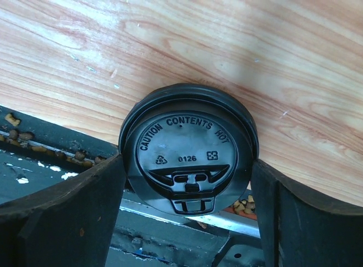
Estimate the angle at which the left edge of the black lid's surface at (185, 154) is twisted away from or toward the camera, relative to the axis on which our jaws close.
1 deg away.
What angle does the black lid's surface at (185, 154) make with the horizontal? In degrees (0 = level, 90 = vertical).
4 deg.
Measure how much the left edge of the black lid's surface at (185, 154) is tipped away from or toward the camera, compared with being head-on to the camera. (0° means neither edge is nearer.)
4 deg away.
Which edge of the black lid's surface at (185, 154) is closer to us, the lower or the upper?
Upper.
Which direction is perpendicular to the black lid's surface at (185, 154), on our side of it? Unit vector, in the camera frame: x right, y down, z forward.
[-0.08, 0.42, -0.91]
